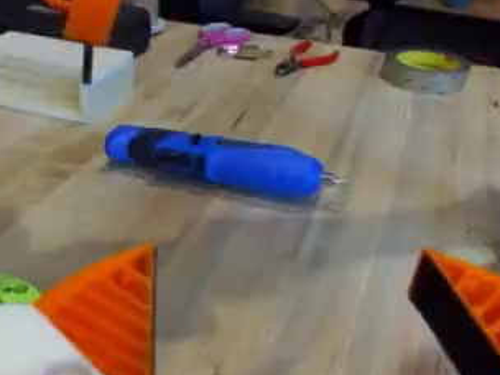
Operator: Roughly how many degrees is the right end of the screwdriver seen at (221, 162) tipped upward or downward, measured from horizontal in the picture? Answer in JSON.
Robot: {"direction": "down", "degrees": 10}
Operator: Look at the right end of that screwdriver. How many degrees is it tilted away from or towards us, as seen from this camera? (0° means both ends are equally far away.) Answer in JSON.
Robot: {"direction": "towards", "degrees": 16}
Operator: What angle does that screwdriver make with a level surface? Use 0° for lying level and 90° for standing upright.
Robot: 2 degrees
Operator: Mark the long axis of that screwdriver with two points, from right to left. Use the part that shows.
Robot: (342, 184) and (105, 140)
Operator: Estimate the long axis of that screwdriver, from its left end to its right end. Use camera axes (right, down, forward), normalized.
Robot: (0.96, 0.20, -0.21)
